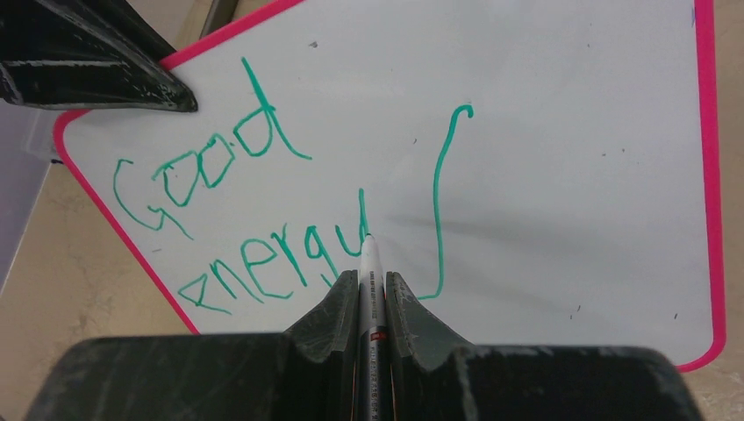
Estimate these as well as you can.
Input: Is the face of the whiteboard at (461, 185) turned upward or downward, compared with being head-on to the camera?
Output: Downward
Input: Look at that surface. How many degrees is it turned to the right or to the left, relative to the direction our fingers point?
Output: 11 deg to the left
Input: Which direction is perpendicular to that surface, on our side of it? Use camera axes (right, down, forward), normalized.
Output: [-0.19, 0.45, -0.87]
